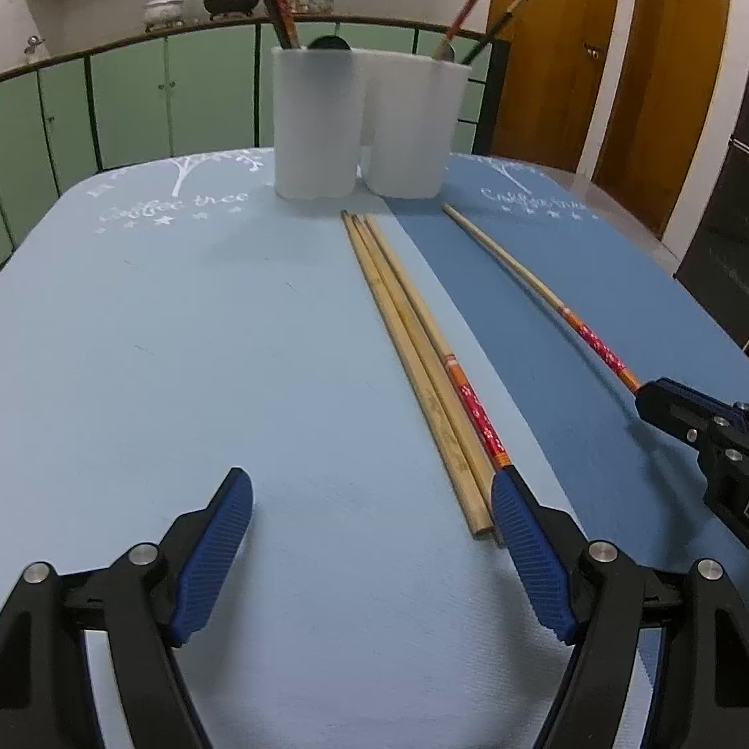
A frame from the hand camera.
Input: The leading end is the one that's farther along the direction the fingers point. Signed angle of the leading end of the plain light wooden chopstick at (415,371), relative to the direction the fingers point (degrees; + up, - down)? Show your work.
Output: Ends: upper (342,212); lower (484,532)
Axis, lower to upper (right, down, forward): [-0.25, -0.72, 0.65]
Fingers: [-0.02, -0.29, 0.96]
Result: 31
